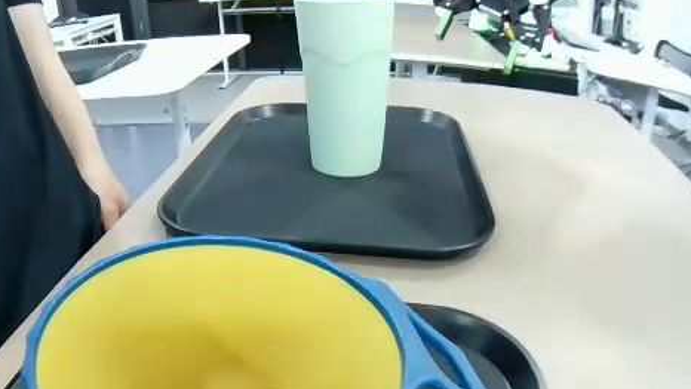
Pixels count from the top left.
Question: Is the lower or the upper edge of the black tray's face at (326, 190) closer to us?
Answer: Lower

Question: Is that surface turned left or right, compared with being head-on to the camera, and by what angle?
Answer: 2 deg right

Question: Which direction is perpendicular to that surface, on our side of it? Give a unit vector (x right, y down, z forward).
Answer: (0.03, -0.90, -0.43)

